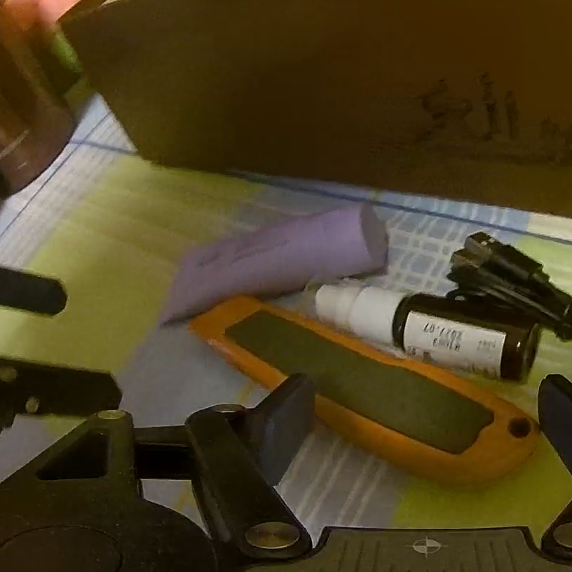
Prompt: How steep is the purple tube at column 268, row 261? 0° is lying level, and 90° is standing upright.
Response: 8 degrees.

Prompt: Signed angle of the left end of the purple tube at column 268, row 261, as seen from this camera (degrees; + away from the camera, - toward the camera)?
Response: 31

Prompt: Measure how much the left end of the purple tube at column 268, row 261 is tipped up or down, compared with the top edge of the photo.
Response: Down by 15 degrees.

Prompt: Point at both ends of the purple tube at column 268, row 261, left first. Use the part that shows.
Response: column 151, row 293 and column 385, row 230

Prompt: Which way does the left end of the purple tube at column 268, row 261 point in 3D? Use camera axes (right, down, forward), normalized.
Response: x=-0.86, y=0.21, z=0.47

